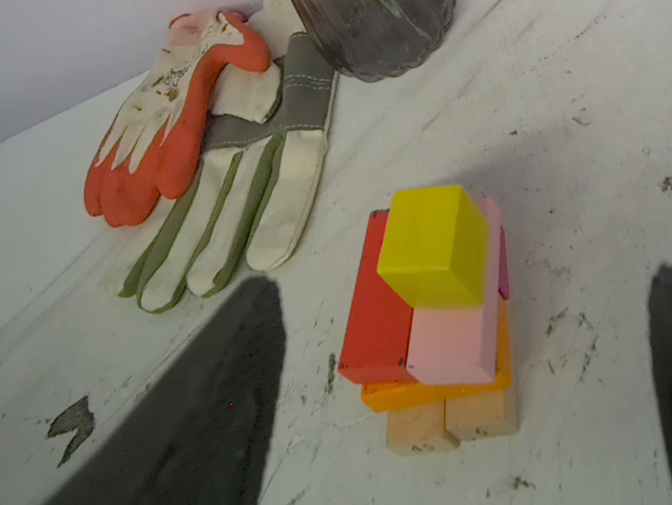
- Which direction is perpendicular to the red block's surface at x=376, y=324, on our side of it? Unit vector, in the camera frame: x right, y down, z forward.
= [-0.54, -0.44, -0.72]
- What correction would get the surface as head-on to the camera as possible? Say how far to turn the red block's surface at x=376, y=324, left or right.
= turn it right by 33 degrees
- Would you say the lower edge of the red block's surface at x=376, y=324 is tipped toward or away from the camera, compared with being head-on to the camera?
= toward
